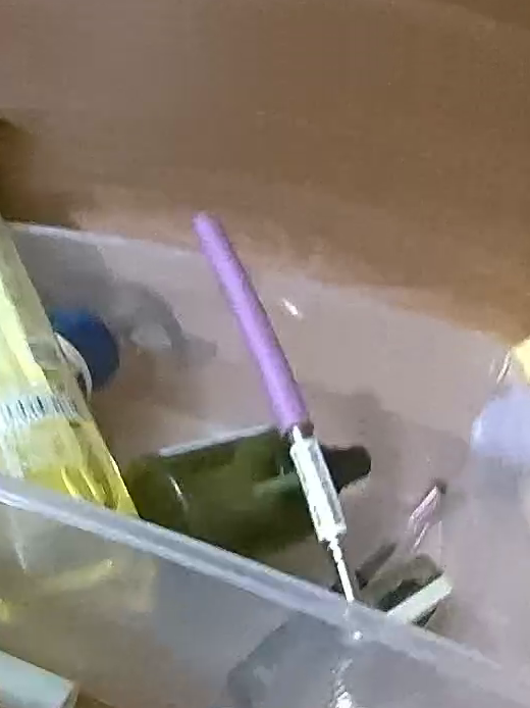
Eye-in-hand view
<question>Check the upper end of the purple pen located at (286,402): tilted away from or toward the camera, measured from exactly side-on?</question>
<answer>Away.</answer>
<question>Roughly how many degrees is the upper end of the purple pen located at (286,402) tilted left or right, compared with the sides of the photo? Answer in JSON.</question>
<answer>{"direction": "left", "degrees": 21}</answer>
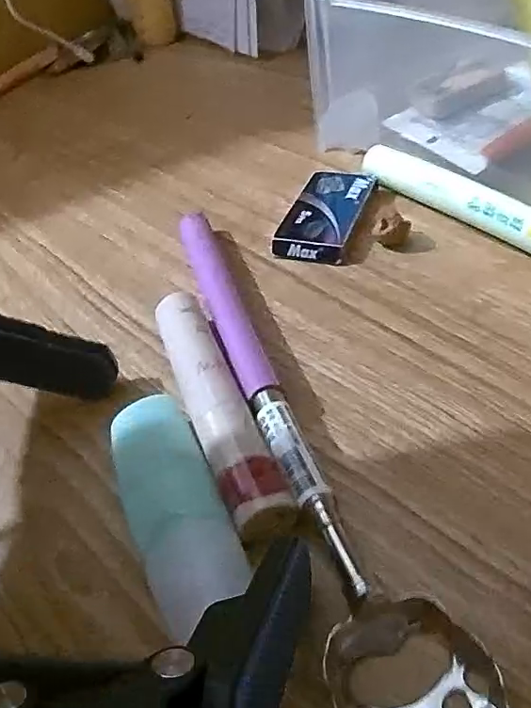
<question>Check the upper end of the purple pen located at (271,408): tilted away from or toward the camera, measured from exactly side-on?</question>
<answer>Away.</answer>
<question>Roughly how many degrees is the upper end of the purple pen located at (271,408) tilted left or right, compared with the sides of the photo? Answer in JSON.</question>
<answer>{"direction": "left", "degrees": 25}</answer>
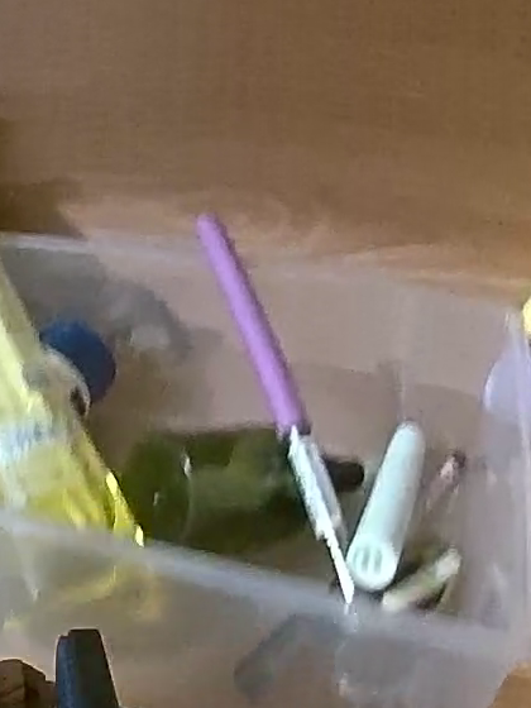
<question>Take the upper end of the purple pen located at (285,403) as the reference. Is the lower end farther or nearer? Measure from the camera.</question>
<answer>Nearer.</answer>
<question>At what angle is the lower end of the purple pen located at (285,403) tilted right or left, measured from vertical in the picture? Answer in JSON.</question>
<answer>{"direction": "right", "degrees": 21}</answer>
